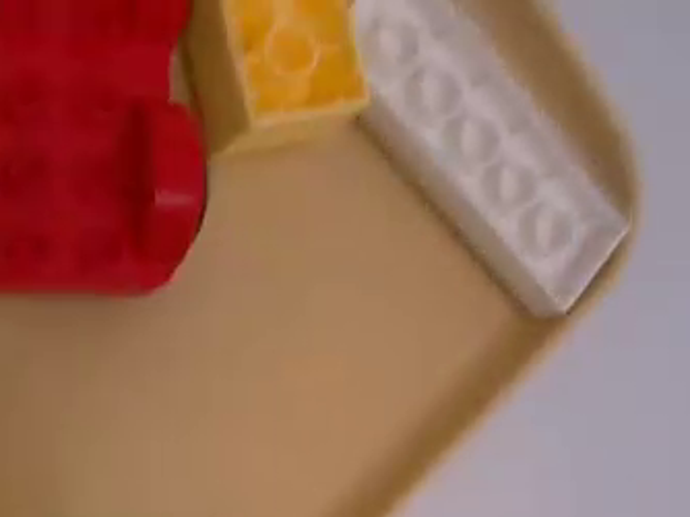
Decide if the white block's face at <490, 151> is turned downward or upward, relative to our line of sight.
Up.
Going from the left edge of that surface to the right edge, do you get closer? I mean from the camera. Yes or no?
No.
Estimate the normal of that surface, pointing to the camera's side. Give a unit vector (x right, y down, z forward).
[0.53, -0.22, -0.82]
